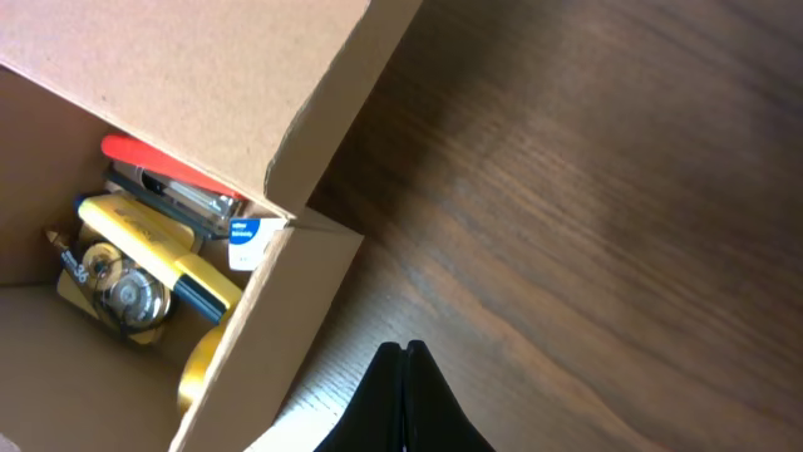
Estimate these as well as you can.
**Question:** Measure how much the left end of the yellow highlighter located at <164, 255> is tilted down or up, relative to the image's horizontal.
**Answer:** Up by 39 deg.

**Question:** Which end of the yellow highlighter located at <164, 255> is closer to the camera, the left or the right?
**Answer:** Right.

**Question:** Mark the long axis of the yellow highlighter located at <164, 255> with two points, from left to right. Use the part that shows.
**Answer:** <85, 192> and <232, 310>

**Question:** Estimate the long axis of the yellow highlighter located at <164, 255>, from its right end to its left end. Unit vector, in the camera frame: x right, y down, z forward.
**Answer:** x=-0.82, y=-0.56, z=0.15

